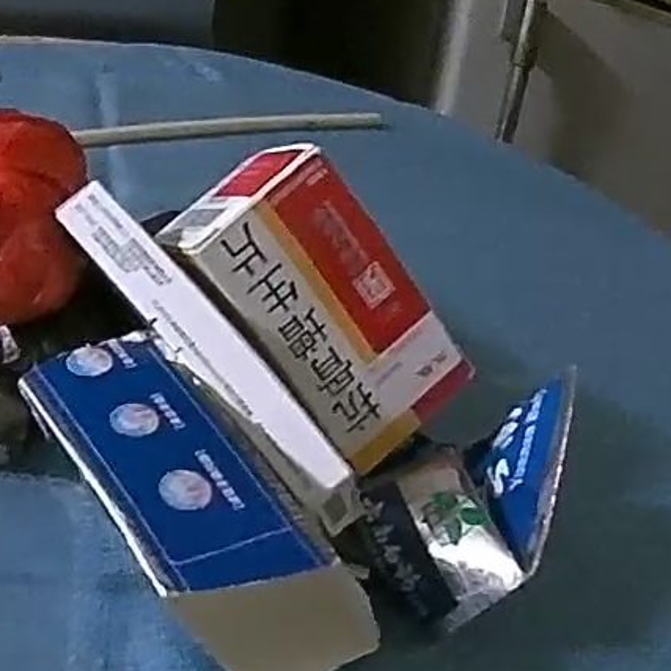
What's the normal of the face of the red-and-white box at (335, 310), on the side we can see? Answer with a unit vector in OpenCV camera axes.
(0.43, 0.14, -0.89)
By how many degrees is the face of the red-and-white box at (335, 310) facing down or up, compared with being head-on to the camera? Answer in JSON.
{"direction": "down", "degrees": 8}
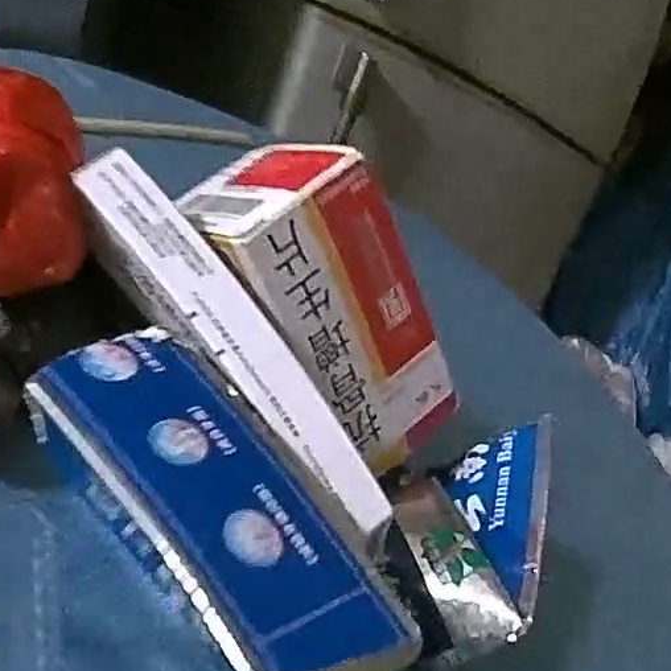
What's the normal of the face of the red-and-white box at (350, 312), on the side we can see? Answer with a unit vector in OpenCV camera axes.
(0.65, 0.19, -0.74)
